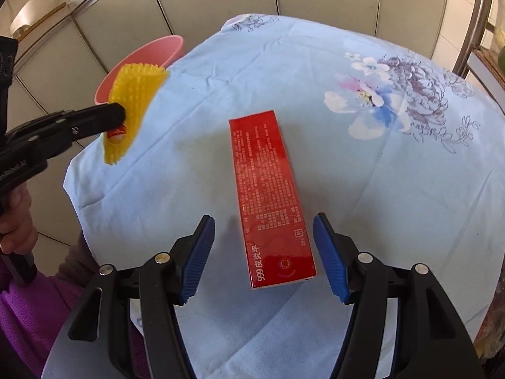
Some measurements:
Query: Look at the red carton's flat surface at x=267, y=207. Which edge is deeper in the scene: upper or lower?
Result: Upper.
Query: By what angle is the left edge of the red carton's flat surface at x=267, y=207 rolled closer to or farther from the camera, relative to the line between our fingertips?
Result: Farther by 7°.
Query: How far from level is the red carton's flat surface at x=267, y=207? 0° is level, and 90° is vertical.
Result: 2°.
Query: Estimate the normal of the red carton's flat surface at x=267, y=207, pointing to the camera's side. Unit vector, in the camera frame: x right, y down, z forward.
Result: x=-0.16, y=-0.39, z=-0.91
